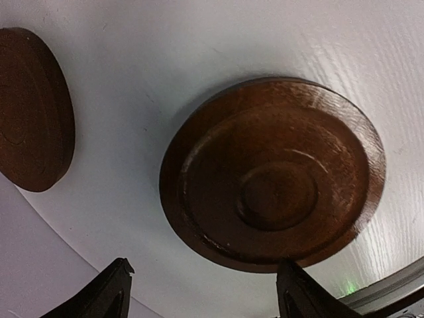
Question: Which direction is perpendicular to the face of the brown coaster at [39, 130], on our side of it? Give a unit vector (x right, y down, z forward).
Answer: [-0.20, 0.38, -0.90]

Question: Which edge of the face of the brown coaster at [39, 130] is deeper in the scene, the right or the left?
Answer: left

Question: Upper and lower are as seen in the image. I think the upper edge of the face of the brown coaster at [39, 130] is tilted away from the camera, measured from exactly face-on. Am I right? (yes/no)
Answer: no

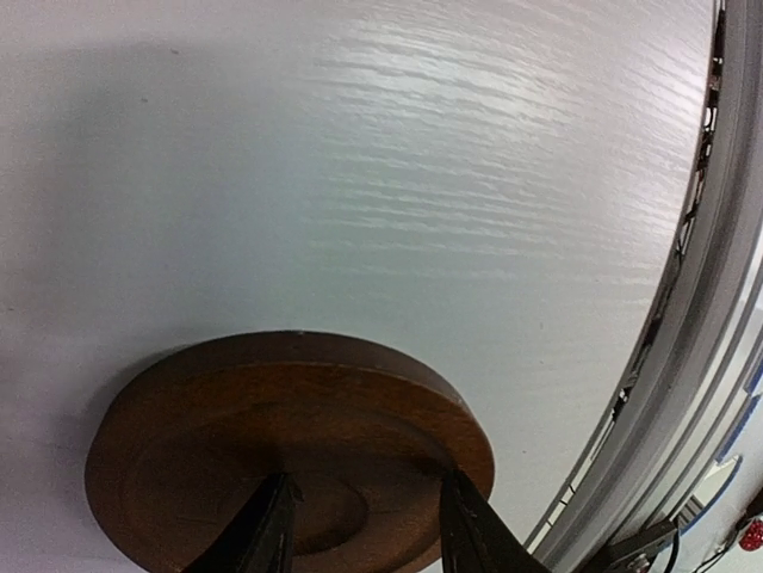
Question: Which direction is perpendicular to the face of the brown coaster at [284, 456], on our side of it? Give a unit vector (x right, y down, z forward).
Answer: [0.19, 0.39, -0.90]

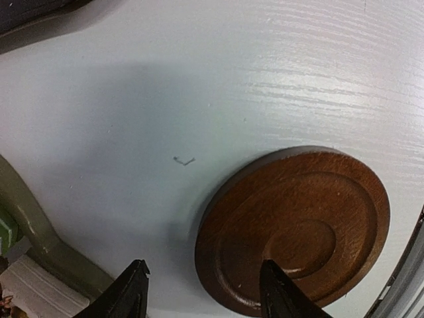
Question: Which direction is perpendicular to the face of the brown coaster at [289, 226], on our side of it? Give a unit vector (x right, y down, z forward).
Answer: [-0.03, 0.27, -0.96]

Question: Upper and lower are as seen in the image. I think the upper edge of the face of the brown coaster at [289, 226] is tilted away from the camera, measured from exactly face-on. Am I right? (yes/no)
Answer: no

